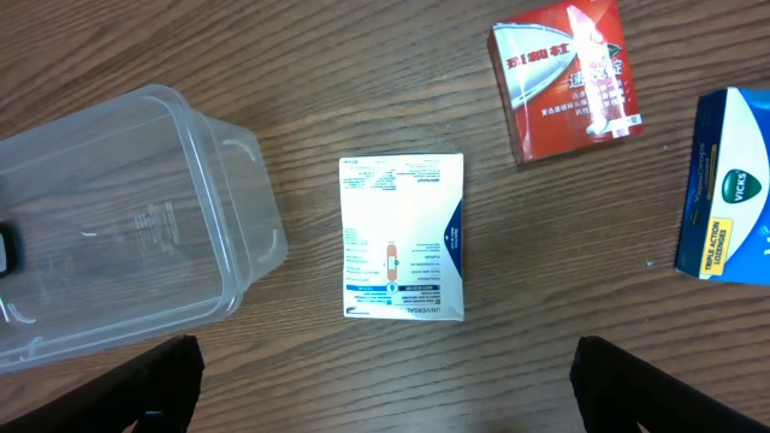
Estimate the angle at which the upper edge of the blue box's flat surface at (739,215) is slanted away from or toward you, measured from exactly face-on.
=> Toward by 6°.
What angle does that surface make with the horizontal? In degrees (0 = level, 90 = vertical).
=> 1°.
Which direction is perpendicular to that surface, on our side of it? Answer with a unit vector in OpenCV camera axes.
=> x=-0.19, y=0.10, z=-0.98
